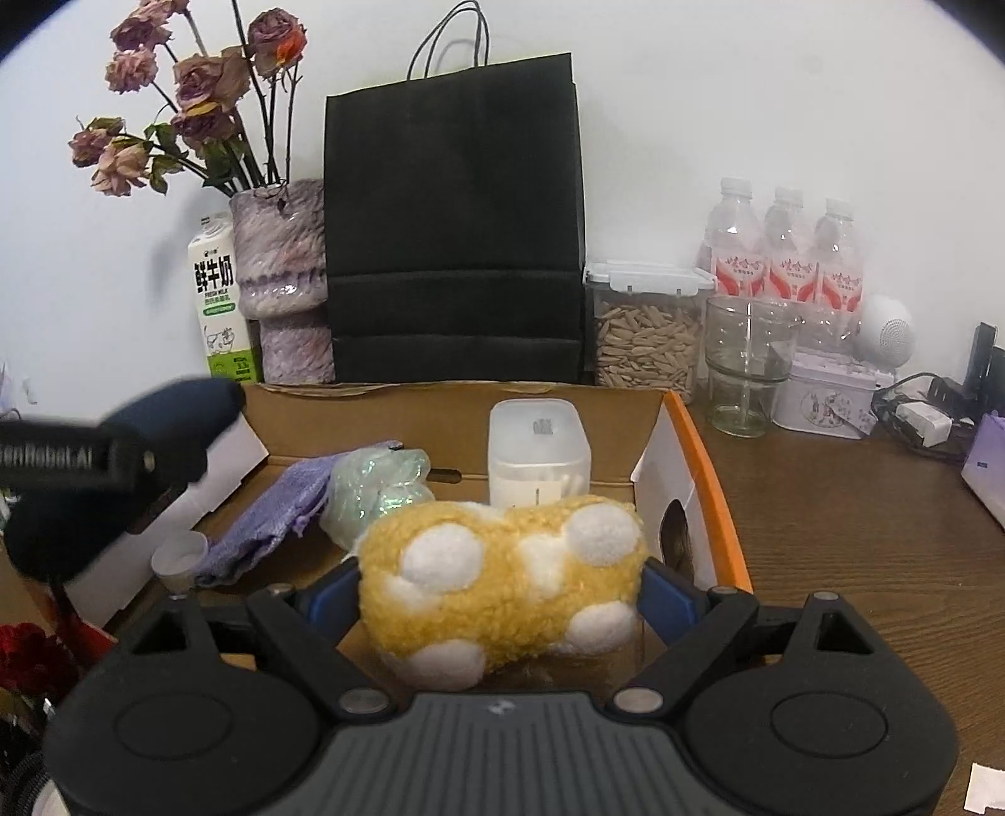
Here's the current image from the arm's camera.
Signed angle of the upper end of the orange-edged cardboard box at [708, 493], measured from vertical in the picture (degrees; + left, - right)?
19
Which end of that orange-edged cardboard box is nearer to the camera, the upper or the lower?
Lower
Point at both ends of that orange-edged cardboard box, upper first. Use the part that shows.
[670, 391] and [740, 596]
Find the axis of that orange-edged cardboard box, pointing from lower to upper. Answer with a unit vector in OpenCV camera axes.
(0.17, -0.40, 0.90)
